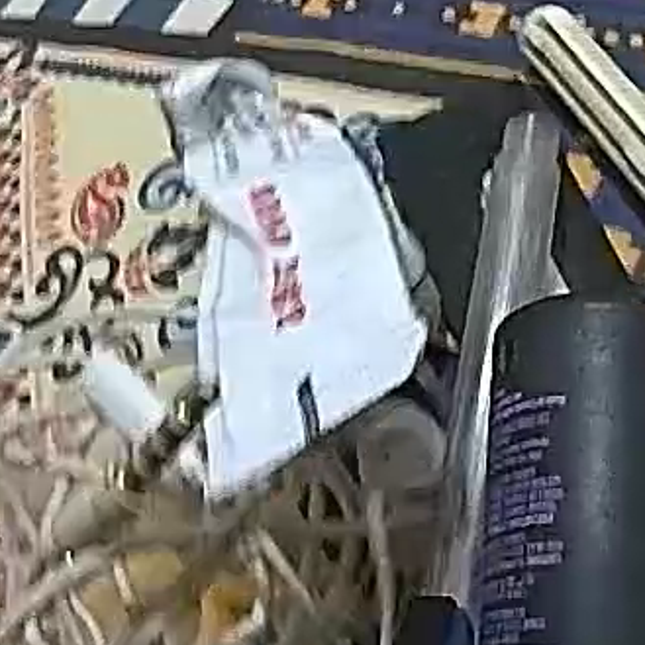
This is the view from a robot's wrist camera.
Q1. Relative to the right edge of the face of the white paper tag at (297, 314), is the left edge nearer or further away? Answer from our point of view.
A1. further away

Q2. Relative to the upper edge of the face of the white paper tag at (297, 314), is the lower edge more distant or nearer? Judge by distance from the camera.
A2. nearer

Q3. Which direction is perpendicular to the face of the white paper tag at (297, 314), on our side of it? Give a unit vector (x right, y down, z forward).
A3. x=-0.49, y=-0.65, z=-0.58

